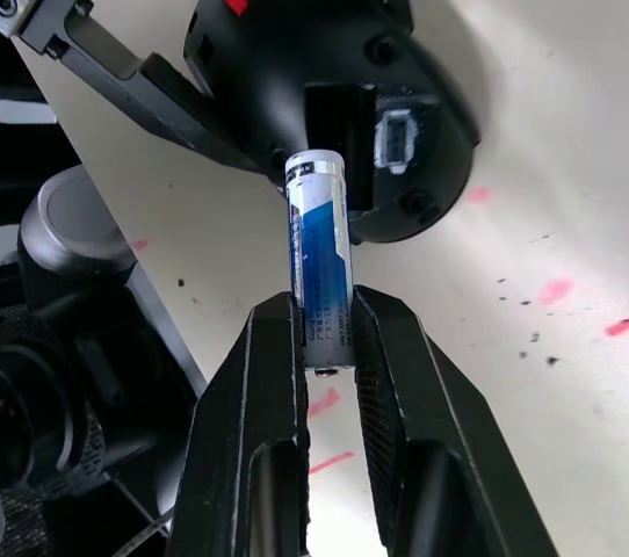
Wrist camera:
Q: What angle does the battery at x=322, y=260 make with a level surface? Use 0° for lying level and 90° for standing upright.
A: 18°.
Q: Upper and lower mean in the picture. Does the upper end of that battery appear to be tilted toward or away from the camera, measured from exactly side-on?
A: Away.
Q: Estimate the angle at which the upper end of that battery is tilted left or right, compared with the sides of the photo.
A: Left by 3°.
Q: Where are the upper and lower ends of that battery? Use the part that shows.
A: x=315, y=149 and x=327, y=370
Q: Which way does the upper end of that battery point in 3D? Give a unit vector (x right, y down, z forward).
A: [-0.05, -0.98, 0.21]
